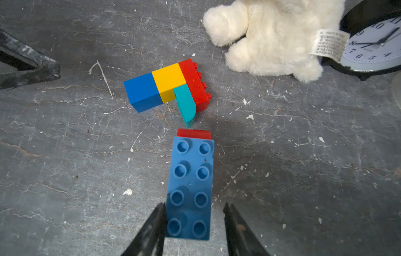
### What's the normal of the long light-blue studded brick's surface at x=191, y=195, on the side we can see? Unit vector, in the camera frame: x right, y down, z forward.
x=0.00, y=-0.18, z=-0.98

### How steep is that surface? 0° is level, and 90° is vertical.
5°.

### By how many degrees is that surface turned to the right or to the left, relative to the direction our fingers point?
Left by 1°.

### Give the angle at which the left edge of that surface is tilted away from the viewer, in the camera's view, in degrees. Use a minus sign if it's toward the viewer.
4

